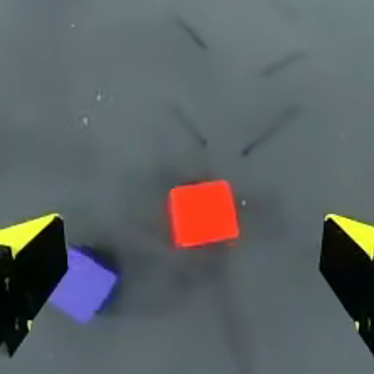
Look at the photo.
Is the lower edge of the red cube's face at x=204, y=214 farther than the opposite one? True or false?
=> False.
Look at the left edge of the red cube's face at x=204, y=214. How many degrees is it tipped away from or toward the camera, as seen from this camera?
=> Toward the camera by 9 degrees.
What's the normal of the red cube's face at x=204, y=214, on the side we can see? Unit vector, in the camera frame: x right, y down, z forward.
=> [0.12, -0.22, -0.97]
